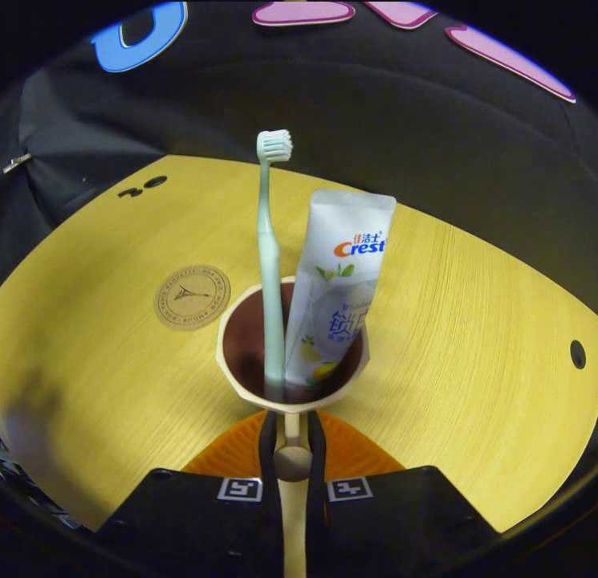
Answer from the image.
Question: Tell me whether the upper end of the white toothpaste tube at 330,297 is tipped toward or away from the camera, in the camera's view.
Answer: toward

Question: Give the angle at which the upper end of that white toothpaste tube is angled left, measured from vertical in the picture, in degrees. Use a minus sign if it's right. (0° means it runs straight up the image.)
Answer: -17

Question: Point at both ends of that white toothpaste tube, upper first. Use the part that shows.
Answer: 359,189 and 295,404

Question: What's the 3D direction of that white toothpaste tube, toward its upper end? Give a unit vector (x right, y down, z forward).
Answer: [0.16, -0.86, -0.49]

